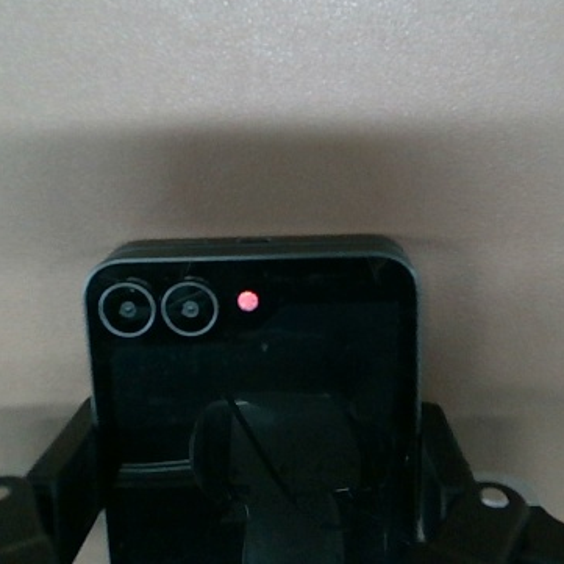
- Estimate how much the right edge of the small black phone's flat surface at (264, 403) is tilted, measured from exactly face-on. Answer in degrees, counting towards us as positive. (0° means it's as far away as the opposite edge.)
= 4
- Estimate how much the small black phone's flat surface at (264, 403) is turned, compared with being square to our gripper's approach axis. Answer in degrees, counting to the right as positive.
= 0
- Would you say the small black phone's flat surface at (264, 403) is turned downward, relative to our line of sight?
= yes
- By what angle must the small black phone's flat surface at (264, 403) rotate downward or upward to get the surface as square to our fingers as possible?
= turn it 4° upward
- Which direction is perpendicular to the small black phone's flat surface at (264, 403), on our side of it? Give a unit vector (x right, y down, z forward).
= (-0.04, 0.30, -0.95)
